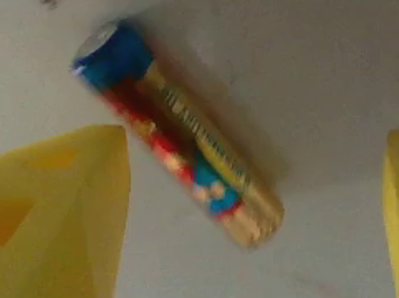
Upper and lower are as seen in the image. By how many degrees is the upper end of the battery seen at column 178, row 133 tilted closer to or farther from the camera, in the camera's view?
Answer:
Closer by 31 degrees
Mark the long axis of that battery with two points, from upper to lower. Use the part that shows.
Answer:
column 93, row 34 and column 269, row 237
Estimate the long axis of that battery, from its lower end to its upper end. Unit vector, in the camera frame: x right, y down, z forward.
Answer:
x=-0.57, y=-0.63, z=-0.52
